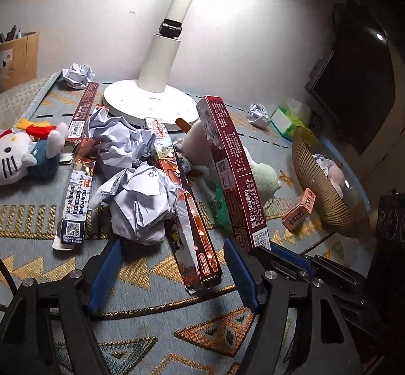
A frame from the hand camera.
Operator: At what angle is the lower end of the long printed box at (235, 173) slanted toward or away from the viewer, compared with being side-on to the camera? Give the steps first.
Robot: Ends: lower (254, 253); upper (206, 95)
Axis, upper to lower (right, down, forward): x=0.27, y=0.96, z=-0.06
Result: toward the viewer by 6°
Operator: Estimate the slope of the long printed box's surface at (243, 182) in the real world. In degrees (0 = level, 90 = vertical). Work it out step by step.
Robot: Normal (right, down, forward): x=0.38, y=-0.17, z=-0.91
Up: x=0.42, y=-0.59, z=-0.69
Result: 28°
